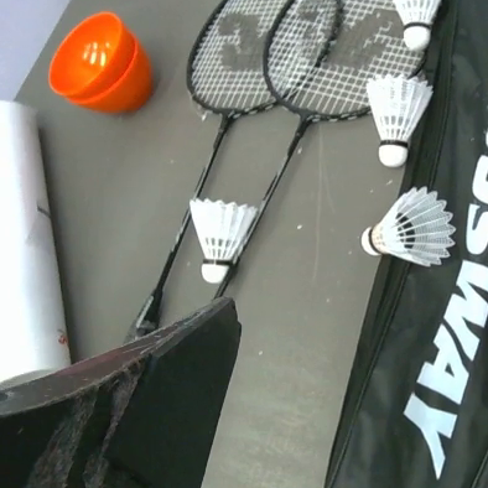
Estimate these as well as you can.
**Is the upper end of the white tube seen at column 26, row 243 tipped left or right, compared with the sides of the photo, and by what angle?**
Left by 5°.

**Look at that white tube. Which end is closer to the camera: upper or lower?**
The lower end.

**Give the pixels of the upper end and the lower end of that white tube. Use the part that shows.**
column 13, row 102 and column 39, row 381

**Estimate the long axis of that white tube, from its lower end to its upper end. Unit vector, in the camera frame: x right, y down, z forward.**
x=-0.27, y=-0.77, z=0.57

